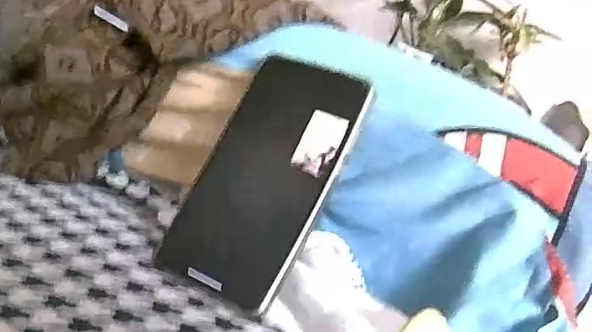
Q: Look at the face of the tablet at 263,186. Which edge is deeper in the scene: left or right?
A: left
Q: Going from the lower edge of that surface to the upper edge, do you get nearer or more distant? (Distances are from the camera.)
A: more distant
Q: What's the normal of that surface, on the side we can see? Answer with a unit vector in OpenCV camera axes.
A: x=-0.22, y=-0.52, z=-0.83
